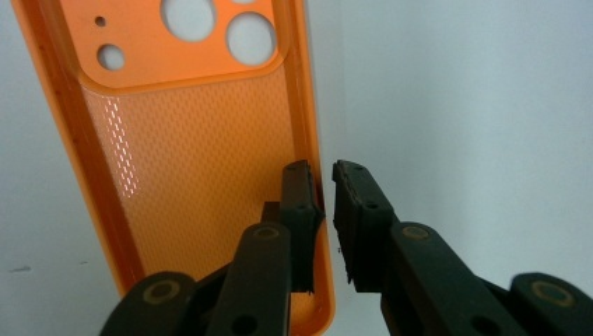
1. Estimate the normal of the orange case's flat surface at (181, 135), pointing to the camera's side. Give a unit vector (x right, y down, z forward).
[0.22, 0.23, -0.95]
